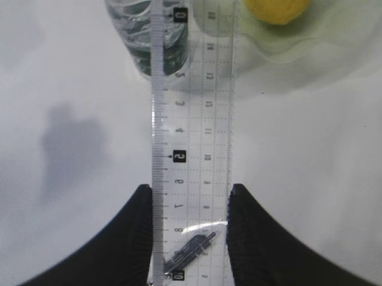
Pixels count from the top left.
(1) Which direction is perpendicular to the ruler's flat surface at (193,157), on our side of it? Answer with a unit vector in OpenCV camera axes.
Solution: [0.10, 0.19, -0.98]
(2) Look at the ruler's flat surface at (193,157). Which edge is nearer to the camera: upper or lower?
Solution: Upper
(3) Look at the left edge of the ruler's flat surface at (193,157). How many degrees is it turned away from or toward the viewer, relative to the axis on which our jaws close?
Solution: Toward by 4 degrees
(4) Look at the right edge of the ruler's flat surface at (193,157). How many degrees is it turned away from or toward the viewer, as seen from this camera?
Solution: Away by 6 degrees
